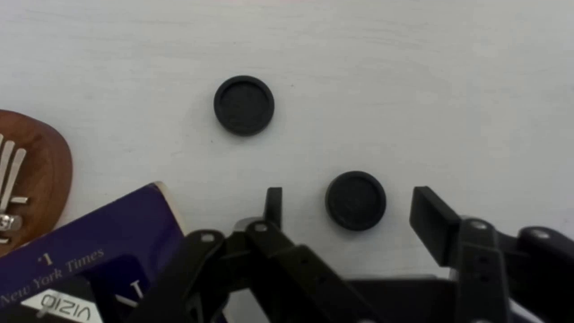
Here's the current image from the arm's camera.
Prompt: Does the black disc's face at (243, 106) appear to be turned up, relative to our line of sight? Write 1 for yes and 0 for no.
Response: 1

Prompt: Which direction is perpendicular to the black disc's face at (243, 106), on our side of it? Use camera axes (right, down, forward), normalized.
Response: (0.11, -0.14, -0.98)

